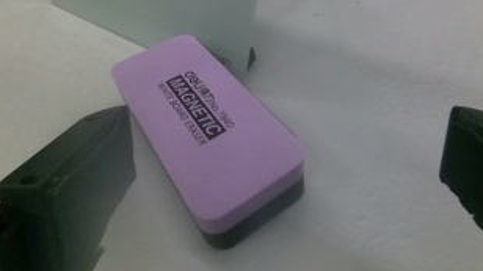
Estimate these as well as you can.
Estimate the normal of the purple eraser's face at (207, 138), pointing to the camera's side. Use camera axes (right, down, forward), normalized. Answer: [-0.11, -0.60, -0.79]
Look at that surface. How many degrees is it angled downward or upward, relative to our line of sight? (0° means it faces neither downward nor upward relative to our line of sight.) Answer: 37 deg upward
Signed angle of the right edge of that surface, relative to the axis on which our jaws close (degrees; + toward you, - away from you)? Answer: 5
